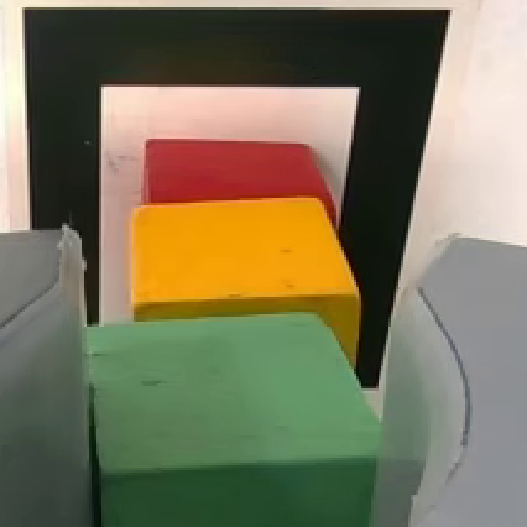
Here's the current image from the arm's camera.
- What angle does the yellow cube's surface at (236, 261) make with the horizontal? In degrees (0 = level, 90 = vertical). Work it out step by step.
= Normal (right, down, forward): [0.03, -0.87, -0.49]
Up: [0.13, 0.47, -0.87]
Result: 89 deg
